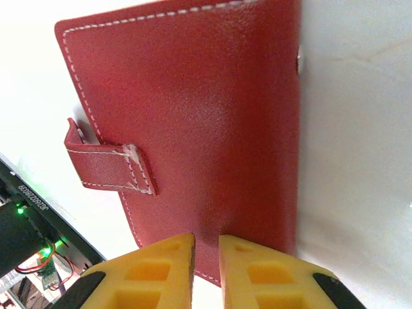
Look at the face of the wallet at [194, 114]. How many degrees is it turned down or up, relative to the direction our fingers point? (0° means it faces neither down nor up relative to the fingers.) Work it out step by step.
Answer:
Normal (right, down, forward): x=-0.47, y=0.48, z=-0.74
Fingers: x=0.01, y=-0.45, z=0.89
Result: 6 degrees down
